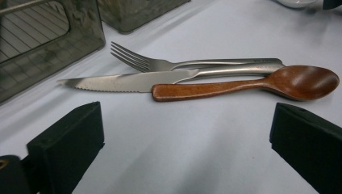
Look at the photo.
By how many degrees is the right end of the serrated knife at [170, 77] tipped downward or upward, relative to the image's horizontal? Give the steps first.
Ends: right [284, 65]; left [58, 89]
Result: upward by 6 deg
